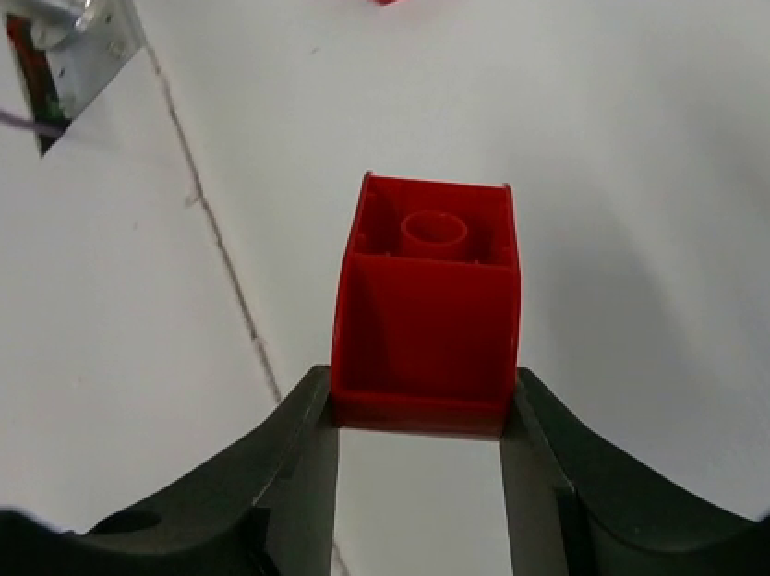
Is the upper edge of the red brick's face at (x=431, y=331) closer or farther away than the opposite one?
closer

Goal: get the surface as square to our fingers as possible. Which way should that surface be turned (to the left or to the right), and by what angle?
turn it 4 deg right

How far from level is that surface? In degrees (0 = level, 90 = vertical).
31 deg

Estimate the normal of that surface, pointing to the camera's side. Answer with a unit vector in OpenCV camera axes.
x=-0.11, y=0.13, z=-0.98

